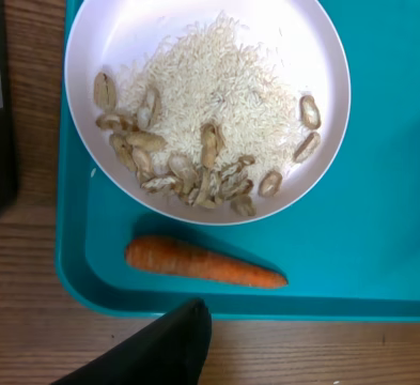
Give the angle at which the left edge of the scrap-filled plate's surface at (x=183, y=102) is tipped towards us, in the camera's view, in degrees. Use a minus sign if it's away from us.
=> -7
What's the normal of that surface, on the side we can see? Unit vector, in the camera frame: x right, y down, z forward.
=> x=-0.06, y=0.18, z=-0.98
